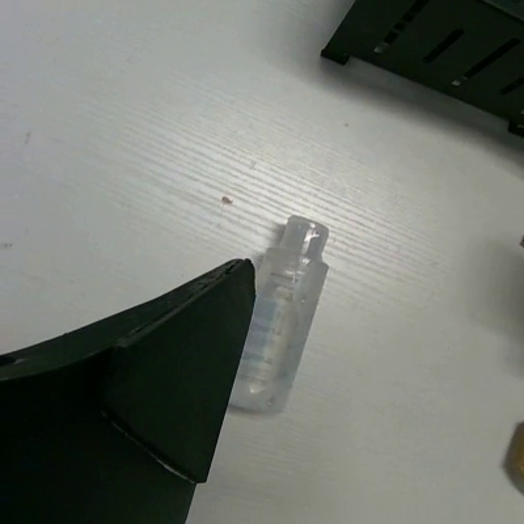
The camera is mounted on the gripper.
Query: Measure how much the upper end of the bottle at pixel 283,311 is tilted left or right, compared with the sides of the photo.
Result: 14° right
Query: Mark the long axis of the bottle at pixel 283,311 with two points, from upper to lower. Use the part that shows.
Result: 307,218 and 258,412
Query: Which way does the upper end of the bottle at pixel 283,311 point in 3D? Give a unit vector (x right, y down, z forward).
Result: (0.24, -0.96, 0.12)
